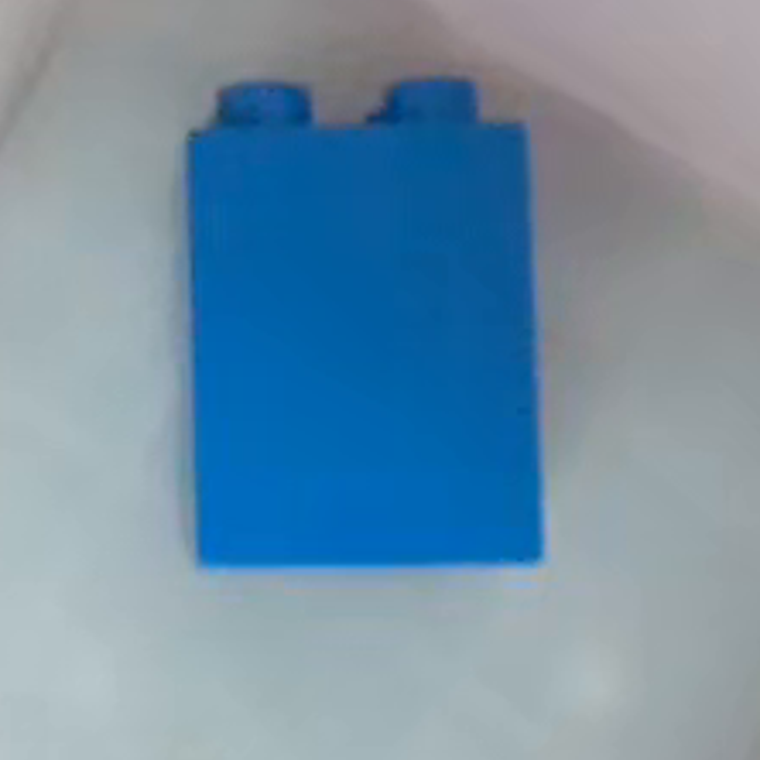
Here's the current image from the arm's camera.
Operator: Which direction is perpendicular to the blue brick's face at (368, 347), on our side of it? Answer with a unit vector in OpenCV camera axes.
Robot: [0.12, -0.05, -0.99]
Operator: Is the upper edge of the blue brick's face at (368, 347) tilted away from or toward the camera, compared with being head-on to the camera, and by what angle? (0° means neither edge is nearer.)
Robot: 4 degrees away
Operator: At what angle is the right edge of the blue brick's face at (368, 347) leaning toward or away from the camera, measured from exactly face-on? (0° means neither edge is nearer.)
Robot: 7 degrees away
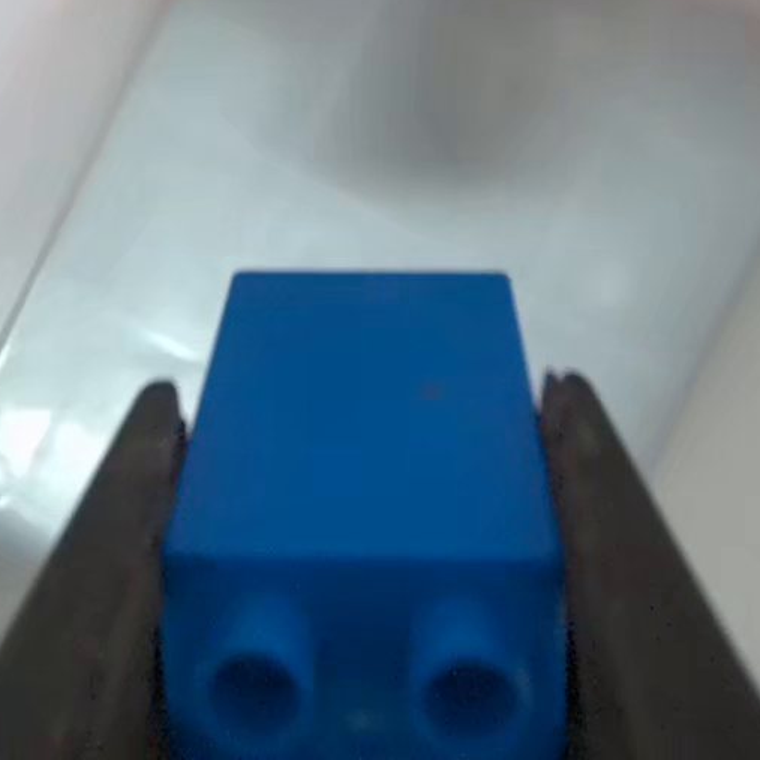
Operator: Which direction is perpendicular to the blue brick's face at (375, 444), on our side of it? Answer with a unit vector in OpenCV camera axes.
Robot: [0.02, -0.82, -0.57]
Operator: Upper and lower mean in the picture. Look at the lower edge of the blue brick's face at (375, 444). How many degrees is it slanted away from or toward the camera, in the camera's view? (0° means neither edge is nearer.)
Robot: 53 degrees toward
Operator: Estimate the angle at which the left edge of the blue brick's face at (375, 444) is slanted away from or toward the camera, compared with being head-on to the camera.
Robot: 1 degree toward
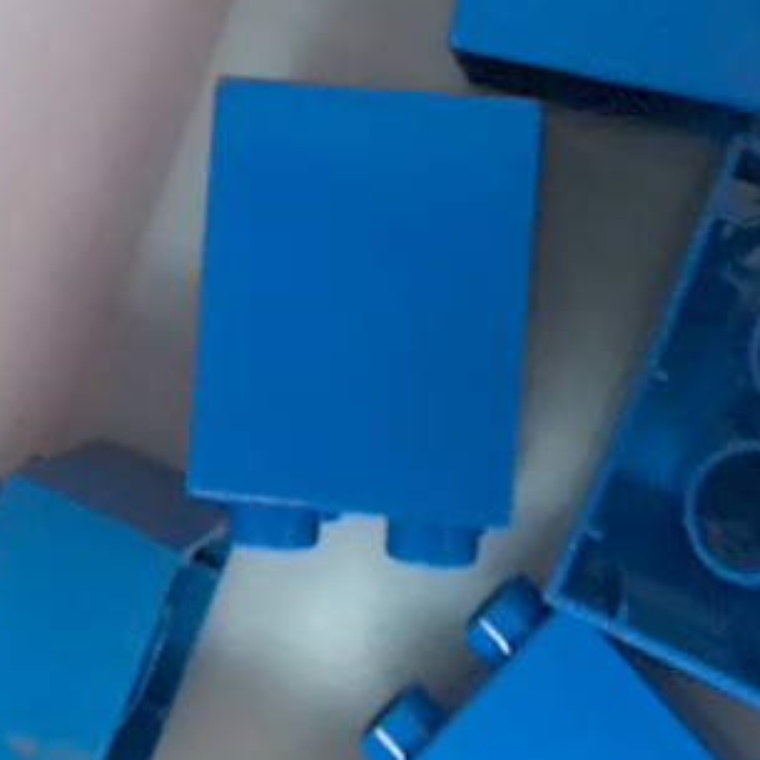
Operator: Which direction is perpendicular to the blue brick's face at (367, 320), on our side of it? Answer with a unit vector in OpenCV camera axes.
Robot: [-0.12, 0.09, -0.99]
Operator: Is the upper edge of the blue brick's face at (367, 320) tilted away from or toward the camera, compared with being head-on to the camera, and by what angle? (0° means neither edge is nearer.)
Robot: 3 degrees toward
